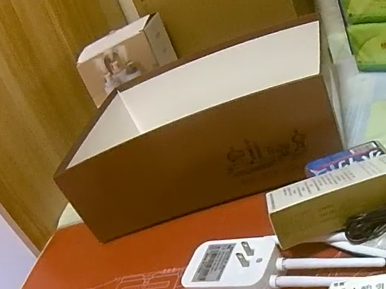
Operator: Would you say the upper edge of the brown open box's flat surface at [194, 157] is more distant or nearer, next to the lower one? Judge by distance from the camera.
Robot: nearer
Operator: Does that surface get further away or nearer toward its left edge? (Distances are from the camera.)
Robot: further away
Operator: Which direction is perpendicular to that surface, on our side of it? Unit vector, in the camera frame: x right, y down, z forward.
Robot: [-0.18, 0.54, -0.82]
